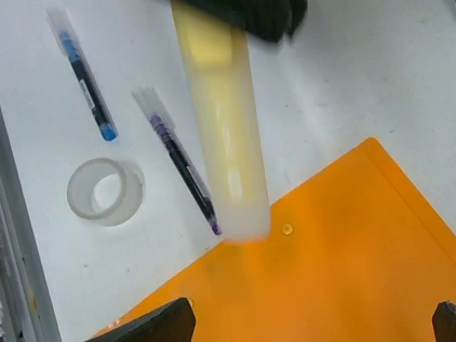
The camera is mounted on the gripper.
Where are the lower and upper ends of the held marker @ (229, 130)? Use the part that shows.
(247, 240) and (209, 0)
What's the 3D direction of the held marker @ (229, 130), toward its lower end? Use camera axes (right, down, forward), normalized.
x=0.14, y=0.92, z=0.36
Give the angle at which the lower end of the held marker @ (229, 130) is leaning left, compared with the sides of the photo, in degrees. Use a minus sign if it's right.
-9
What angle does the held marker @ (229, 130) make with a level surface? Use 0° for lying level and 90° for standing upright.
45°
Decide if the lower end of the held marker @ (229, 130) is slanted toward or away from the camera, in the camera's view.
away
